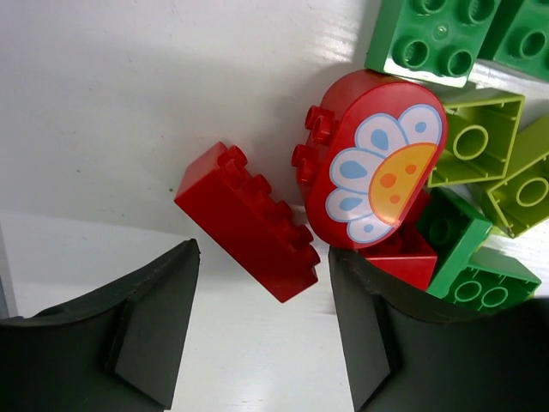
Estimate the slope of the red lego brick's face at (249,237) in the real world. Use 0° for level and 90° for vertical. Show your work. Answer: Normal (right, down, forward): (-0.02, 0.49, -0.87)
Up: (0.06, 0.48, -0.88)
Result: 5°
